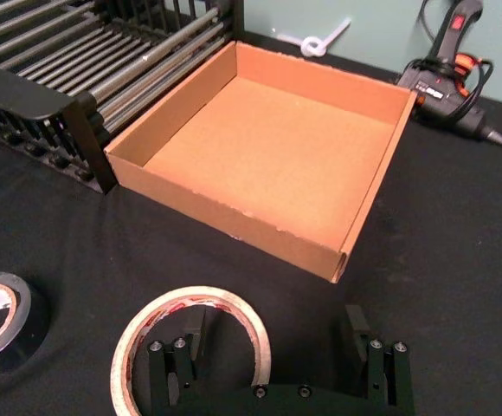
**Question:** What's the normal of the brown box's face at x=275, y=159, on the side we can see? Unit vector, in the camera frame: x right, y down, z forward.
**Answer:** [-0.02, -0.62, -0.78]

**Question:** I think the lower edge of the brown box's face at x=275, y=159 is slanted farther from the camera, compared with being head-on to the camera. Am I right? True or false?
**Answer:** false

